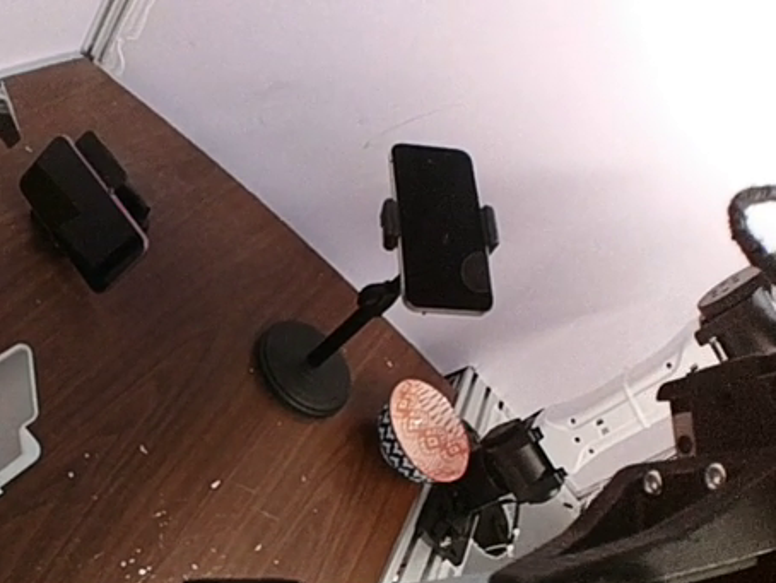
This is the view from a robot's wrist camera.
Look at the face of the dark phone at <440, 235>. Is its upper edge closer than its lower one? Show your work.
Normal (right, down, forward): [0.22, -0.37, -0.90]
Result: No.
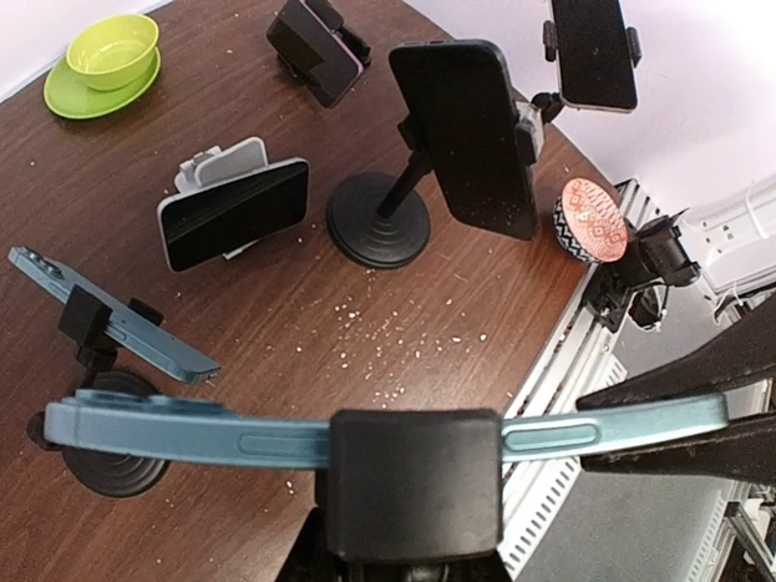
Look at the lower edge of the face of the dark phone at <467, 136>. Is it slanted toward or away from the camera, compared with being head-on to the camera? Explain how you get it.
Normal (right, down, forward): [-0.54, 0.78, -0.32]
Result: Away.
